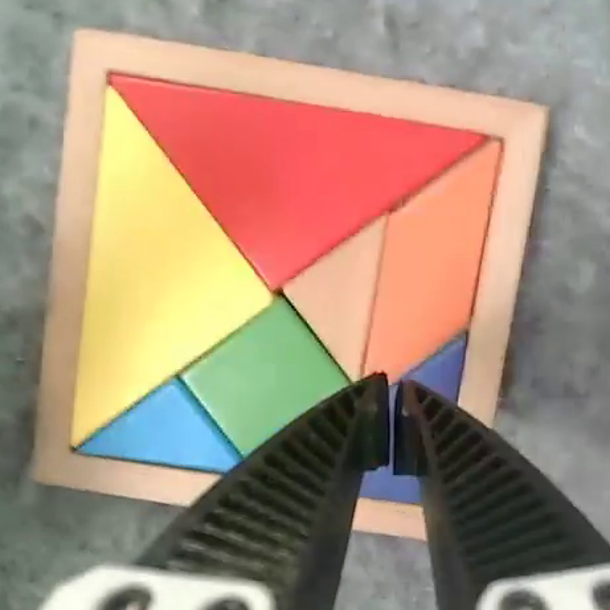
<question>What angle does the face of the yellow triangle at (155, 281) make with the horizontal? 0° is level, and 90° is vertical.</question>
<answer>0 degrees</answer>
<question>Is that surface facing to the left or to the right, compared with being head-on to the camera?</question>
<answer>left</answer>
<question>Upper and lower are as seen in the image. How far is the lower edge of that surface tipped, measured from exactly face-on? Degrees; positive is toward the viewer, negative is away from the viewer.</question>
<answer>-4</answer>
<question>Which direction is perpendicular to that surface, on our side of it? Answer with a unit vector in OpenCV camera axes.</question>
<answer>x=-0.20, y=0.11, z=-0.97</answer>
